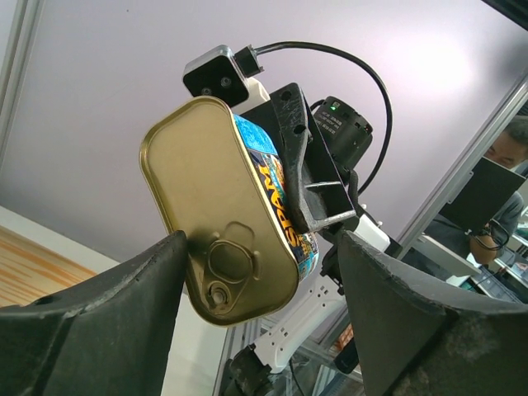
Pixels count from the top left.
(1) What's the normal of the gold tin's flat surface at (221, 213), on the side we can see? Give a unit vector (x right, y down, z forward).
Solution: [-0.37, 0.01, -0.93]
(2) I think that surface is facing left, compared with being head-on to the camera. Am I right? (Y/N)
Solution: Y
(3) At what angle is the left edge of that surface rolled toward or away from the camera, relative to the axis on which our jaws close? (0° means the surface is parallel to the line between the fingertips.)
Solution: away from the camera by 21 degrees
